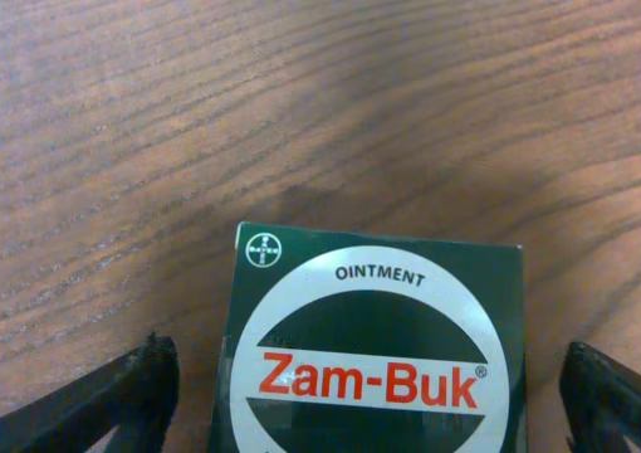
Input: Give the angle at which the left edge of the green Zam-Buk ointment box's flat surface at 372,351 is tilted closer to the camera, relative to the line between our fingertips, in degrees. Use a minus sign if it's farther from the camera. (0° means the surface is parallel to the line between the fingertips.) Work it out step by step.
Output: Normal (right, down, forward): [-0.07, -0.29, -0.95]
Line between the fingertips: [0.99, 0.01, -0.12]
Result: 2
